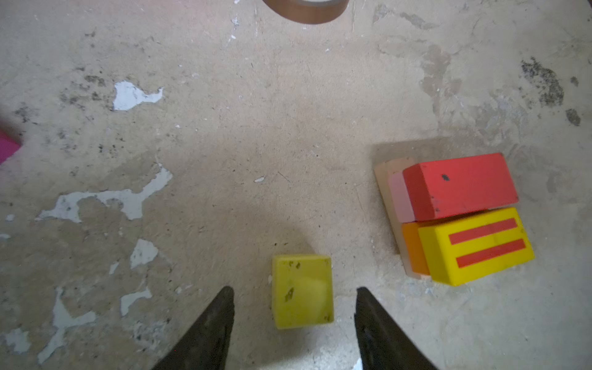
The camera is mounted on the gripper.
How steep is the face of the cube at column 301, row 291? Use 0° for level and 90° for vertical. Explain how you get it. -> Normal (right, down, forward): x=0.17, y=-0.21, z=-0.96
Up: x=0.18, y=-0.24, z=-0.95
Result: 2°
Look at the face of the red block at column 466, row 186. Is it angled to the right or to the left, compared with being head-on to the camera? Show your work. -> Normal (right, down, forward): x=0.18, y=-0.22, z=-0.96
Result: to the right
